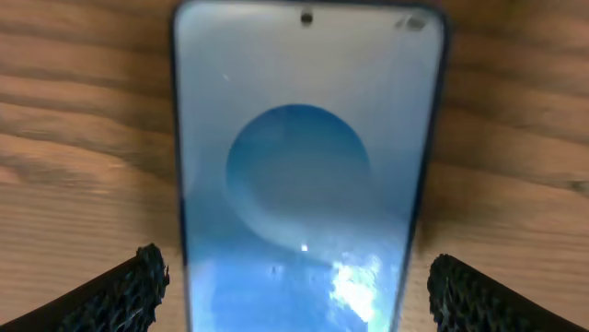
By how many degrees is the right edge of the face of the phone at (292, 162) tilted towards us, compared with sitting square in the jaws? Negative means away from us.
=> 2
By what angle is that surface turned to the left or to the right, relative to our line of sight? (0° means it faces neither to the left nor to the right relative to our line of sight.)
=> 3° left
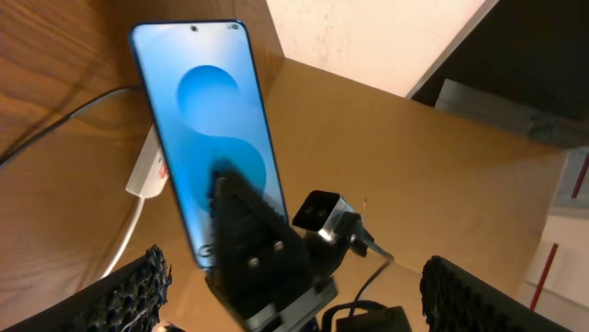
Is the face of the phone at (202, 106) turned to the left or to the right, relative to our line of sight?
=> right
